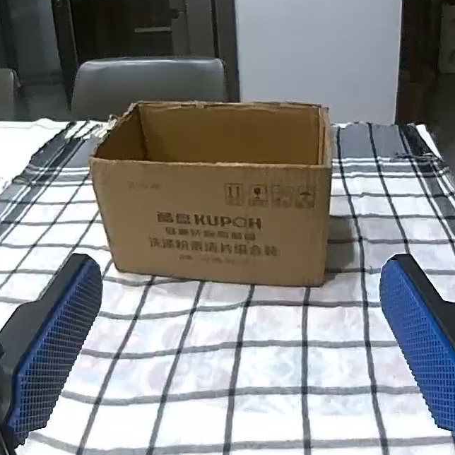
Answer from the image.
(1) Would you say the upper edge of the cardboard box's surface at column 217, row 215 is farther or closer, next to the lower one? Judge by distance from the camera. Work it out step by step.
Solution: Normal (right, down, forward): (-0.17, 0.63, -0.76)
Result: Closer.
